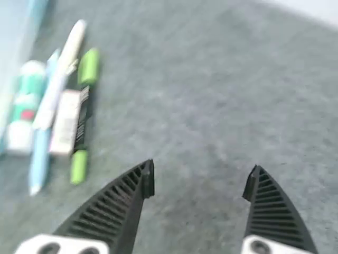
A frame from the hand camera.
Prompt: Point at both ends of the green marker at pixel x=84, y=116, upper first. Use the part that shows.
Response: x=91, y=47 and x=77, y=183

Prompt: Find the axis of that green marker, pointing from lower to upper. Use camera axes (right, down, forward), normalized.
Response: [-0.06, -0.91, 0.42]

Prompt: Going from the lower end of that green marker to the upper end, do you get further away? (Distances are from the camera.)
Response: yes

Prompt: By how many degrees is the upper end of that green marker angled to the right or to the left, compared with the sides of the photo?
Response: 6° right

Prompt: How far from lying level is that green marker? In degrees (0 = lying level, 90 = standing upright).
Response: 0°

